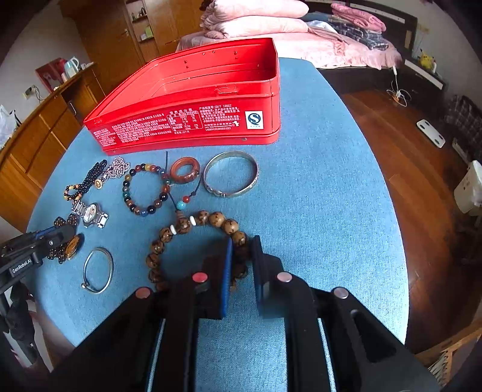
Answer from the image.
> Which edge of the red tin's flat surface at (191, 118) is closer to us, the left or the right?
the right edge
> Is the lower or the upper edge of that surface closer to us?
the upper edge
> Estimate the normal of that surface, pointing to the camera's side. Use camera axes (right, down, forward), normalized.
x=-0.12, y=0.84, z=-0.53
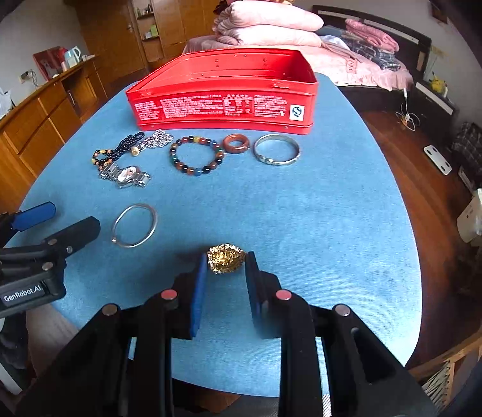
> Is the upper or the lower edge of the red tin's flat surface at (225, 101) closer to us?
the upper edge
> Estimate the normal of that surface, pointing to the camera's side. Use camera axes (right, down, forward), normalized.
x=-0.18, y=0.81, z=-0.56
